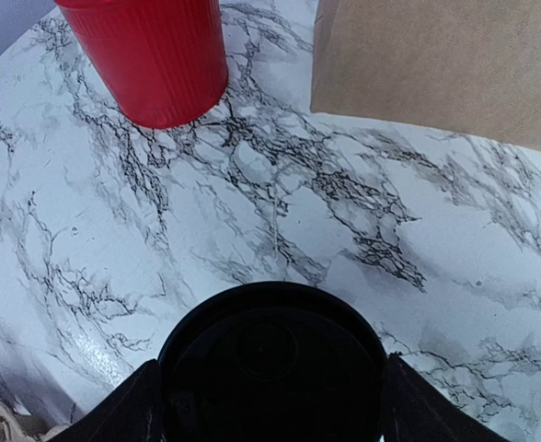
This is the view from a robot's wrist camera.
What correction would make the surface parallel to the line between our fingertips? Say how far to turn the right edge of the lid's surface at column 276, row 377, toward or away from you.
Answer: turn it 1° toward me
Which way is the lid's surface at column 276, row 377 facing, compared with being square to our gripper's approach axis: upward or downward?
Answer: up
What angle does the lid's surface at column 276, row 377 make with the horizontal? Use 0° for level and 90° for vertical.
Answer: 2°
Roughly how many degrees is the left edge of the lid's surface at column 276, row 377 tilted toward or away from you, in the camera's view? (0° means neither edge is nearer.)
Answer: 2° toward
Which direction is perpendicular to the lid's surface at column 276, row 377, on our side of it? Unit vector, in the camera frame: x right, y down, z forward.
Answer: x=0.01, y=-0.29, z=-0.96
